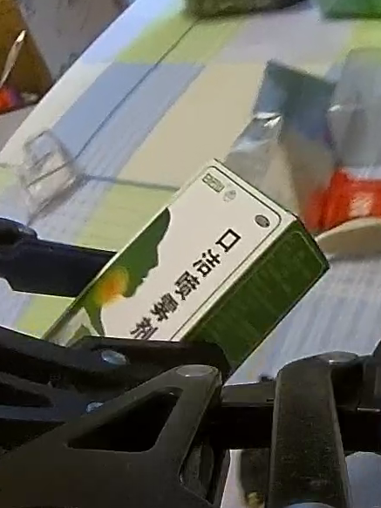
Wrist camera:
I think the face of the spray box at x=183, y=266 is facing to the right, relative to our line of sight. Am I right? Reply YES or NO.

NO

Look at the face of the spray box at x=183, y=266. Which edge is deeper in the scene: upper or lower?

The upper edge.

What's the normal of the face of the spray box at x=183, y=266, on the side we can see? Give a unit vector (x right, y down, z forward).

(-0.51, -0.54, -0.68)

